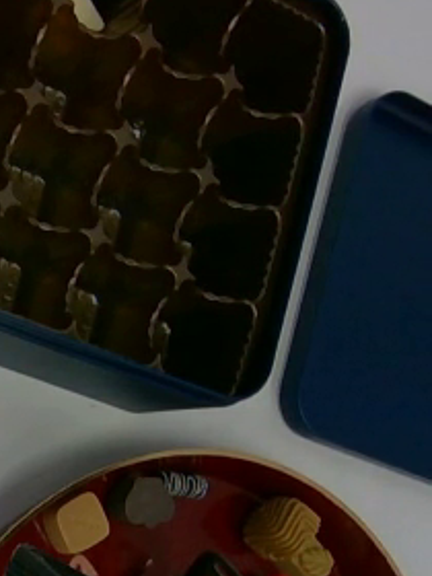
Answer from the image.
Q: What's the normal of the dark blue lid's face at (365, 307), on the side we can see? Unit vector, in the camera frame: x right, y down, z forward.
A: x=0.70, y=-0.16, z=-0.70
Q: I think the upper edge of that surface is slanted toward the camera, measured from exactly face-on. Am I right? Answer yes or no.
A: No.
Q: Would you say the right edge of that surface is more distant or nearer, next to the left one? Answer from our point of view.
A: More distant.
